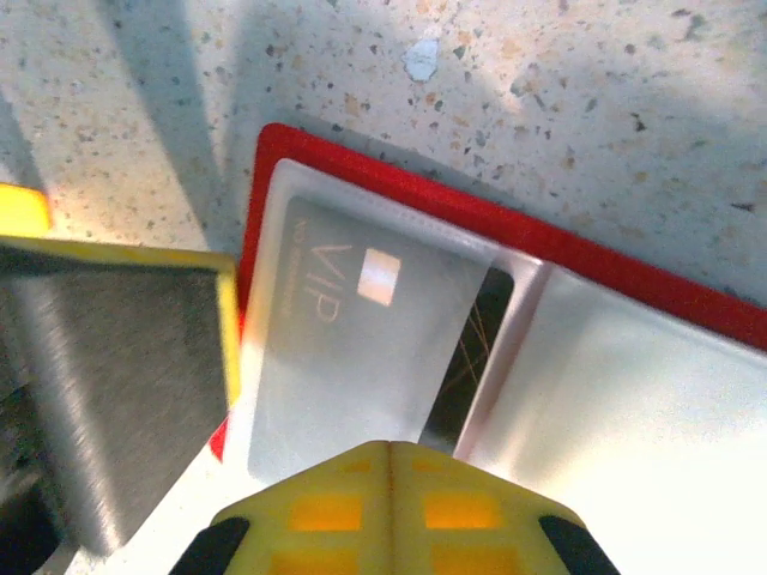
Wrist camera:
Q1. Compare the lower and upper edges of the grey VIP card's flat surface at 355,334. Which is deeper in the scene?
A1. The lower edge

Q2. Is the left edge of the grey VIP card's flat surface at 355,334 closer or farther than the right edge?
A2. Farther

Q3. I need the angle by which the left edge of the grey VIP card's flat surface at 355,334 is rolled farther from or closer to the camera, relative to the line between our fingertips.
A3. Farther from the camera by 28°

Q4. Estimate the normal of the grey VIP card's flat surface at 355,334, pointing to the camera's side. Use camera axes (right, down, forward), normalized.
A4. (-0.47, 0.23, -0.85)

